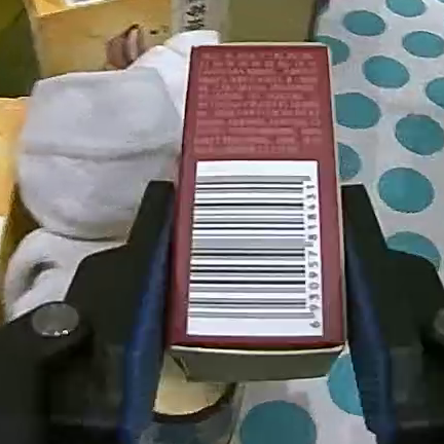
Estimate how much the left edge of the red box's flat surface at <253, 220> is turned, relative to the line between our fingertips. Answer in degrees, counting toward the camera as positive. -3
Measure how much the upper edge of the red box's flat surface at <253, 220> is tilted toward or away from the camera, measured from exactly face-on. away by 27 deg
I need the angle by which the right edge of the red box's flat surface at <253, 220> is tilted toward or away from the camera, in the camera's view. toward by 2 deg
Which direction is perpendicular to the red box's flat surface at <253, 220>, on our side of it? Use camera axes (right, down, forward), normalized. x=-0.07, y=-0.45, z=-0.89
